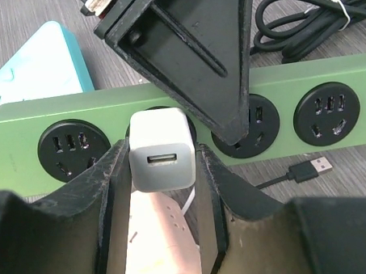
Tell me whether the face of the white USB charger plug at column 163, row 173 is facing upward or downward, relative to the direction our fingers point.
up
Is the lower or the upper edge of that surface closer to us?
upper
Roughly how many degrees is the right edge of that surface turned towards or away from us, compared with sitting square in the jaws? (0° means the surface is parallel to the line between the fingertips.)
3° away
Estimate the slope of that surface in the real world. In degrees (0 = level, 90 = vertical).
54°
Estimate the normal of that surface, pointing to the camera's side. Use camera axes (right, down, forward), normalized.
[0.09, 0.49, -0.87]
